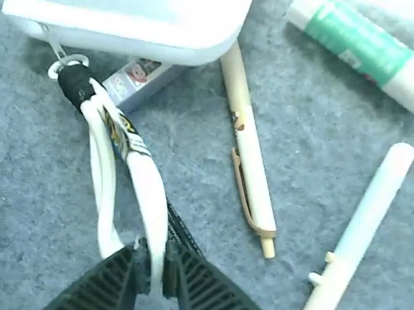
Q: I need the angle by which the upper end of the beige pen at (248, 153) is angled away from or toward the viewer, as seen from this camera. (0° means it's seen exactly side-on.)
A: away from the viewer by 6°
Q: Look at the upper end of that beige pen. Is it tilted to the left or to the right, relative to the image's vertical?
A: to the left
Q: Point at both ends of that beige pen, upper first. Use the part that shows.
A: (229, 43) and (266, 258)
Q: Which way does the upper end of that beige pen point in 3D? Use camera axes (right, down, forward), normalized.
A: x=-0.17, y=-0.98, z=0.11
